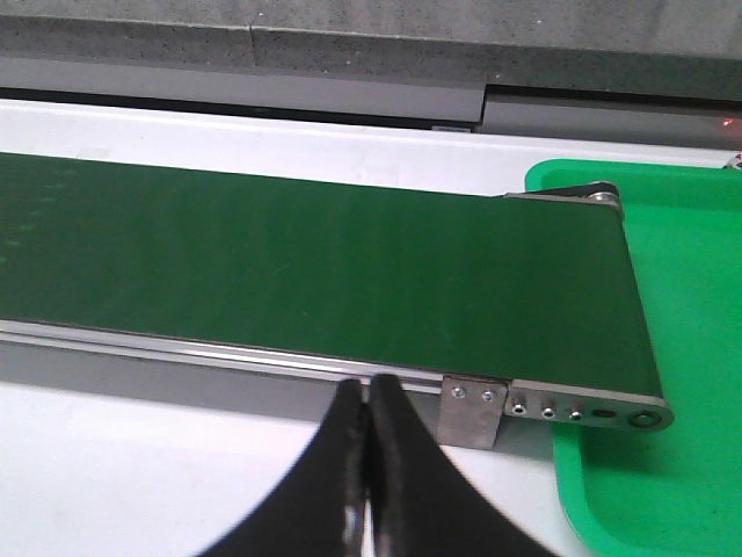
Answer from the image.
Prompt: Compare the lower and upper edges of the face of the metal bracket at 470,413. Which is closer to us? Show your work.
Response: Normal (right, down, forward): [-0.14, 0.73, -0.67]
Result: upper

